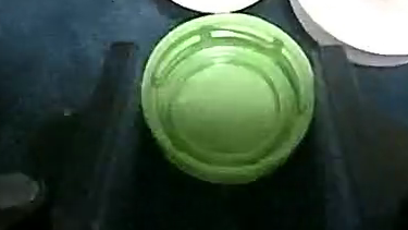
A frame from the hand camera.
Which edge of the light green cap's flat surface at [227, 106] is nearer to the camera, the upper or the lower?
lower

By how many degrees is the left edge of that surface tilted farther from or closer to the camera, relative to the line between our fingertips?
farther by 3 degrees

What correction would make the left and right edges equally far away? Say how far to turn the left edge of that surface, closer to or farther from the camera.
turn it closer to the camera by 2 degrees

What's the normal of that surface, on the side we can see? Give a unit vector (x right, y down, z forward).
(-0.07, -0.17, -0.98)

